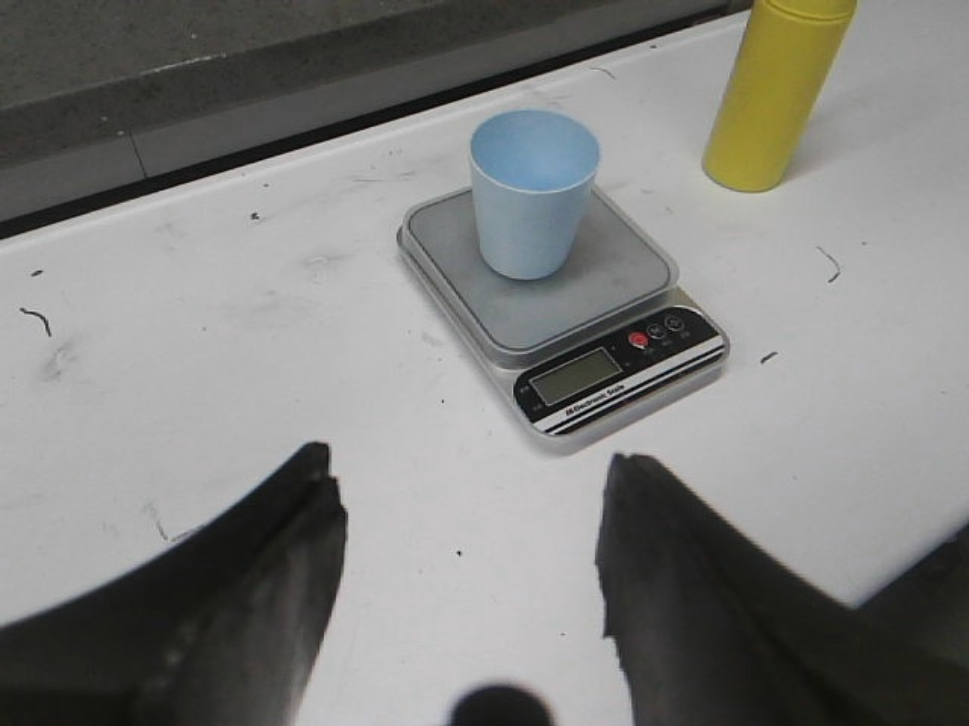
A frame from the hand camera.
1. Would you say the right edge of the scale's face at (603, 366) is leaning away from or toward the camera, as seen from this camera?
away
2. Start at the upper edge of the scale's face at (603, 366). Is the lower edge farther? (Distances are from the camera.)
no
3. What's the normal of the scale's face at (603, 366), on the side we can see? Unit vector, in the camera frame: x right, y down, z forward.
(0.10, -0.52, -0.85)
